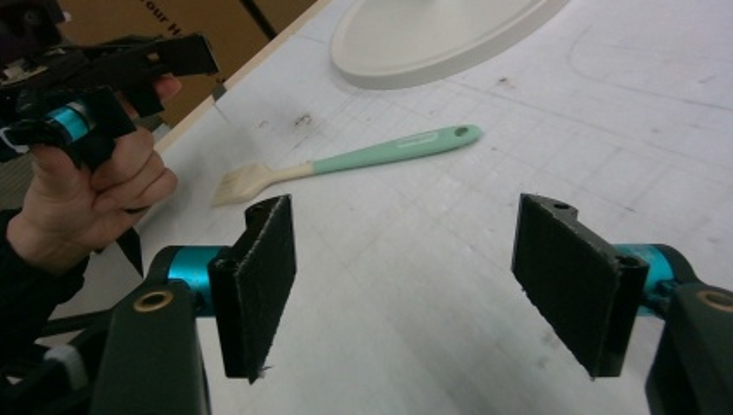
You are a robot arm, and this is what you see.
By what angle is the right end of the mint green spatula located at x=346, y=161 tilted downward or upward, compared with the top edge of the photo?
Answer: 12 degrees up
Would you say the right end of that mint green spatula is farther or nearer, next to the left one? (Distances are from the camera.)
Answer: nearer
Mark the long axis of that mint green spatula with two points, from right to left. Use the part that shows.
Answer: x=481, y=133 and x=208, y=190
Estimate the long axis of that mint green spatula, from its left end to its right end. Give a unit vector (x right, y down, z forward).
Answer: [0.84, -0.10, -0.54]
